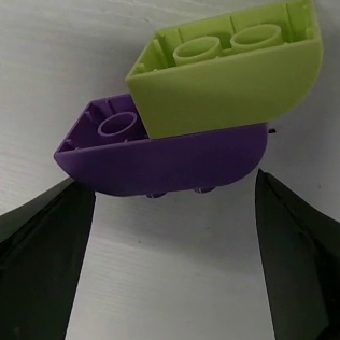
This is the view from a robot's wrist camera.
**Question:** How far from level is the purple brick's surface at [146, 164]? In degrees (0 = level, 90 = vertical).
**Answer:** 5 degrees

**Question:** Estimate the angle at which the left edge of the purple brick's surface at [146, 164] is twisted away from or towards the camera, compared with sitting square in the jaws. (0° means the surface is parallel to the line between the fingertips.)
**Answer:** away by 7 degrees

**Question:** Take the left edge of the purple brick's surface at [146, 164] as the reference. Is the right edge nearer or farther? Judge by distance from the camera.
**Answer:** nearer

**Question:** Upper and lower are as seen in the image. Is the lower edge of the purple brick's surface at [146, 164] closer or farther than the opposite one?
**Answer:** farther

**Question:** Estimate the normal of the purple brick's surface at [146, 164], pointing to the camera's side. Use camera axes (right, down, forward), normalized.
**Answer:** [-0.17, 0.70, -0.69]

